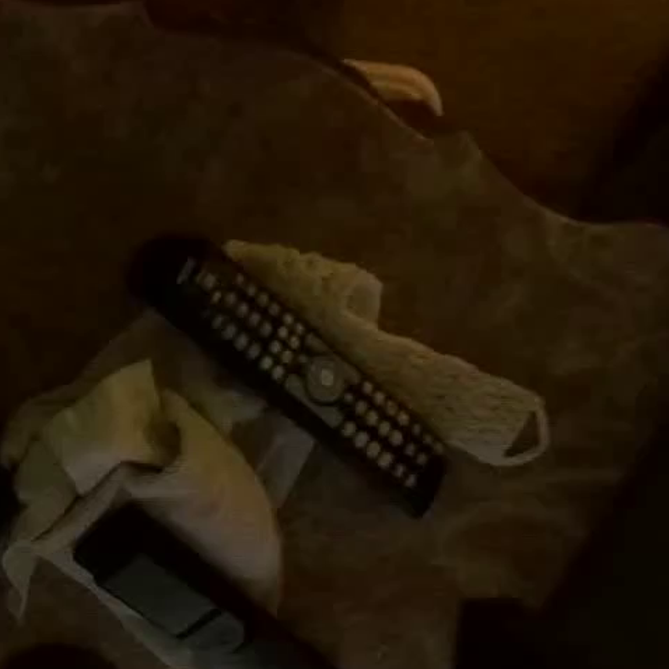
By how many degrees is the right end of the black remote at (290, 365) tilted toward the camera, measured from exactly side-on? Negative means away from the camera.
-22
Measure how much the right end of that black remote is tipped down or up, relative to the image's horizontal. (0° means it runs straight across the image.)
Down by 39 degrees
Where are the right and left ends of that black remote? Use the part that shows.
(445, 491) and (143, 245)
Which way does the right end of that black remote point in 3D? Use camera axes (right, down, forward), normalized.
(0.70, 0.61, 0.37)
